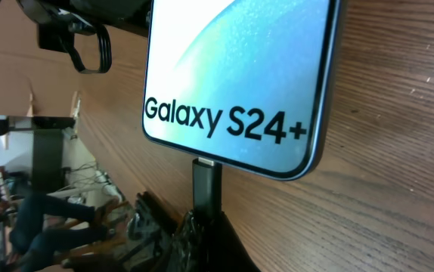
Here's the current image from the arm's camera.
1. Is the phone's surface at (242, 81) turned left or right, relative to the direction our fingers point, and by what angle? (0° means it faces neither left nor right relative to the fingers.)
41 deg left
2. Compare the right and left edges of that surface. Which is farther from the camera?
left
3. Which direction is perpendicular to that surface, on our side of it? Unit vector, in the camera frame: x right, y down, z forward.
(-0.61, 0.02, -0.79)
